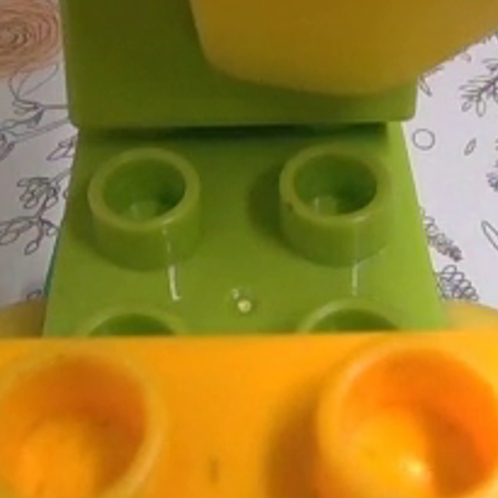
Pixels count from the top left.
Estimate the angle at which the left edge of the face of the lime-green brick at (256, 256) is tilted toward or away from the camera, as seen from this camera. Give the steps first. Normal (right, down, forward): x=-0.02, y=-0.58, z=-0.81
Result: 1 degree away from the camera
